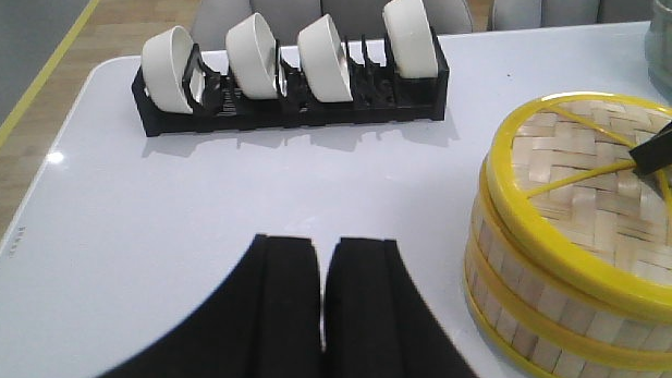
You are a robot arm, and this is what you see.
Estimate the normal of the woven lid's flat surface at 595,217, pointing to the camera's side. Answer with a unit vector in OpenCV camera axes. x=-0.13, y=-0.66, z=-0.74
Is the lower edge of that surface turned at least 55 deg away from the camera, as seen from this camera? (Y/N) N
